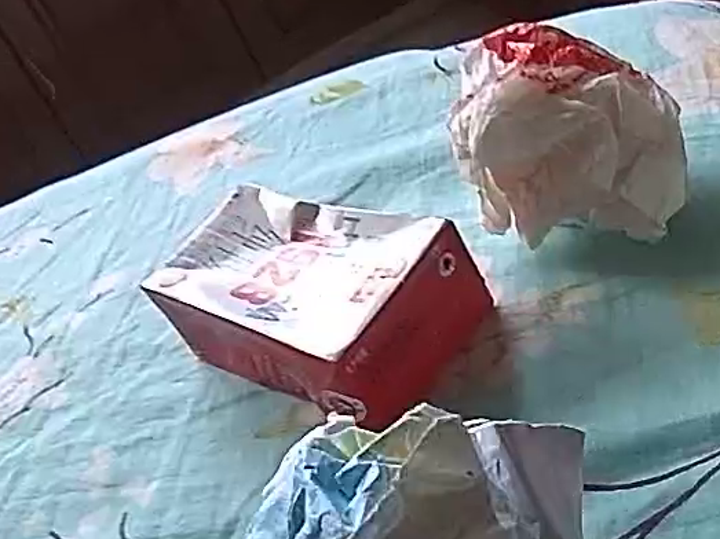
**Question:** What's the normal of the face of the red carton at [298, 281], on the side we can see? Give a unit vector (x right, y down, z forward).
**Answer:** [-0.42, -0.71, -0.57]

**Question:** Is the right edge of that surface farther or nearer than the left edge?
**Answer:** nearer

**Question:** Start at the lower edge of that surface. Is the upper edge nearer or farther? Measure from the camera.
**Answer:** farther

